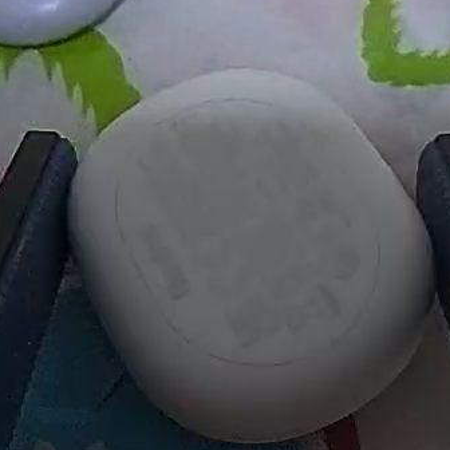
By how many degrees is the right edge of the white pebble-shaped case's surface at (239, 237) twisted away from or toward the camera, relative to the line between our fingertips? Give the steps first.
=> Normal (right, down, forward): x=-0.07, y=-0.34, z=-0.94
Line between the fingertips: x=1.00, y=0.01, z=-0.02
Result: toward by 3°
